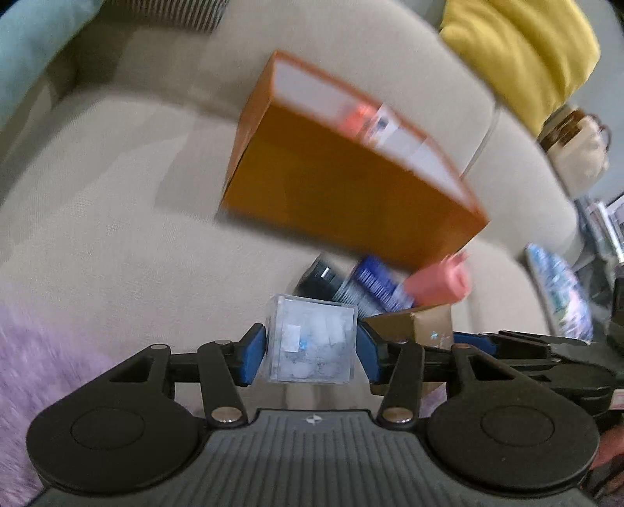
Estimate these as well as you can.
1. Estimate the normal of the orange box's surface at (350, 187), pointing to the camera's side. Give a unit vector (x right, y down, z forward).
[0.02, 0.81, -0.58]
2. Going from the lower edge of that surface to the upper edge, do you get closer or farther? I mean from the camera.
Closer
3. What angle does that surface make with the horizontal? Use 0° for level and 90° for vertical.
87 deg
